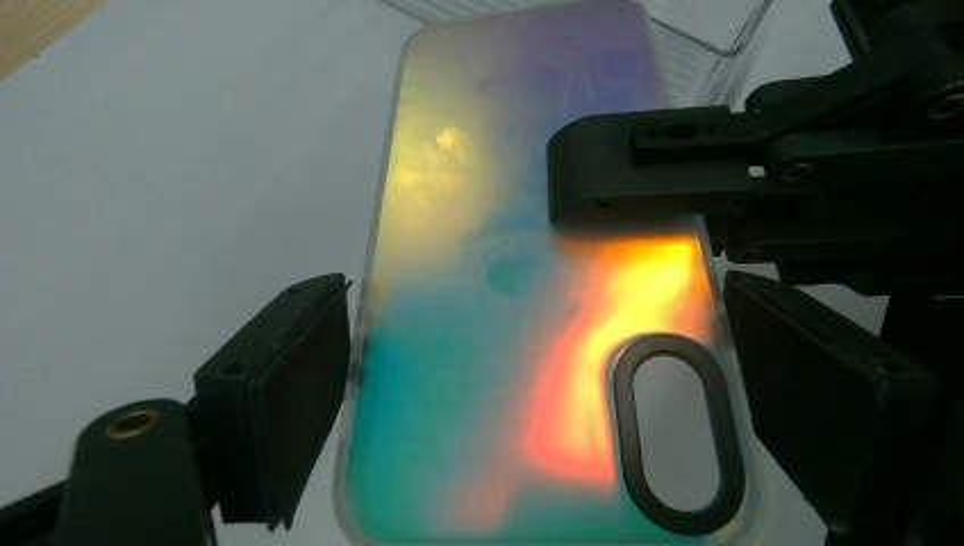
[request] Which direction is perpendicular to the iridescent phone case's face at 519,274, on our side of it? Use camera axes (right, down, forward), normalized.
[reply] x=-0.05, y=-0.41, z=-0.91
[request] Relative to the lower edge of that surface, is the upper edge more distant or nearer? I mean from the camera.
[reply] More distant
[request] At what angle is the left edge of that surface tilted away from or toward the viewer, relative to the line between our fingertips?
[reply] Away from the viewer by 3 degrees
